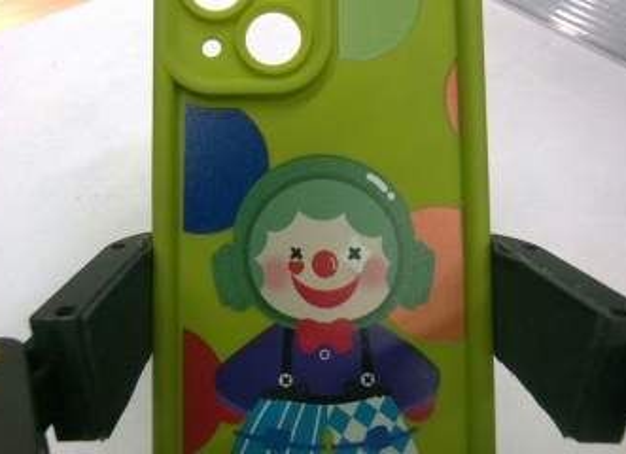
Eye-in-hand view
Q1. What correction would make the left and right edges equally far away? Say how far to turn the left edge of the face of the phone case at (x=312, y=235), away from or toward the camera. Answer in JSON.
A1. {"turn": "away", "degrees": 4}

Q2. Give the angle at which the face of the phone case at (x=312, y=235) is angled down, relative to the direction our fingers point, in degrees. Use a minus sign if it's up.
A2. -19

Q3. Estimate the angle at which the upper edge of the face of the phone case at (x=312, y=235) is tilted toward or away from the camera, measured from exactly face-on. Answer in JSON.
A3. {"direction": "none", "degrees": 0}

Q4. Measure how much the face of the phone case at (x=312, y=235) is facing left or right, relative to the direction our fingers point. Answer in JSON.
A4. {"direction": "none", "degrees": 0}

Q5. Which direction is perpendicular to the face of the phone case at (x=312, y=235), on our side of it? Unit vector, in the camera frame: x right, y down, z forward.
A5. [0.08, -0.02, -1.00]

